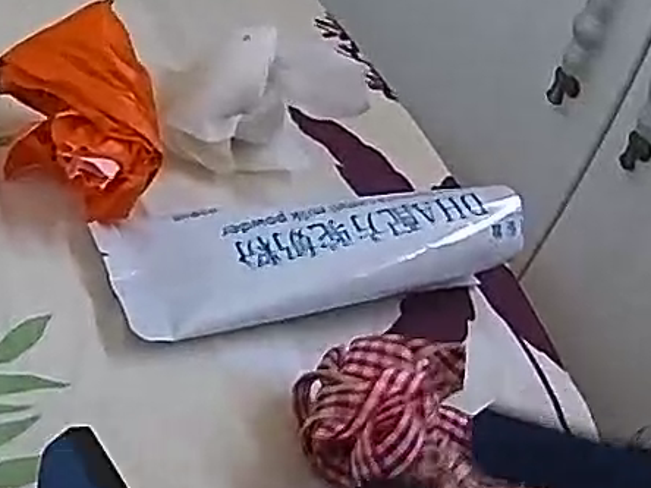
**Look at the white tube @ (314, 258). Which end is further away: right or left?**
right

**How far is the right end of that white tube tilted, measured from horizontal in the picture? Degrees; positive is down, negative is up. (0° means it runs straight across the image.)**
-9

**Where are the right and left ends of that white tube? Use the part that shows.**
(524, 221) and (100, 291)

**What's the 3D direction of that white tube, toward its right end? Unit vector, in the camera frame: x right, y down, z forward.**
(0.86, -0.13, 0.50)

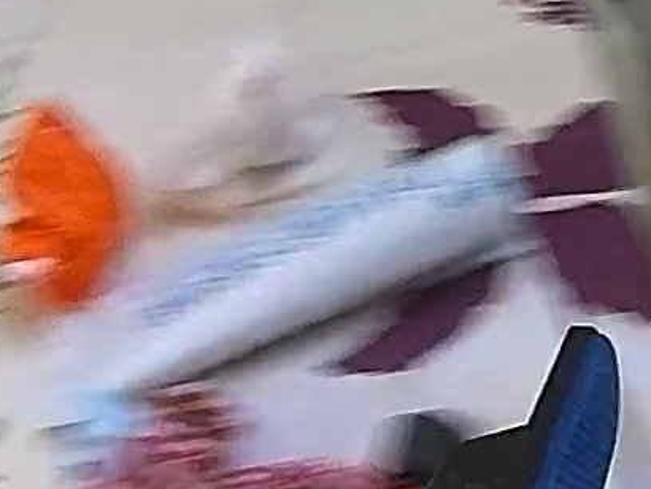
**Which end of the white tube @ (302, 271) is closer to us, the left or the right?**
right

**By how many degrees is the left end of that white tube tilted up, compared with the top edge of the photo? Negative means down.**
-25

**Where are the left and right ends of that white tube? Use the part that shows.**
(87, 371) and (522, 172)

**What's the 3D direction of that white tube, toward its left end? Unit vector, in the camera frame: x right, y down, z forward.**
(-0.90, 0.40, 0.19)

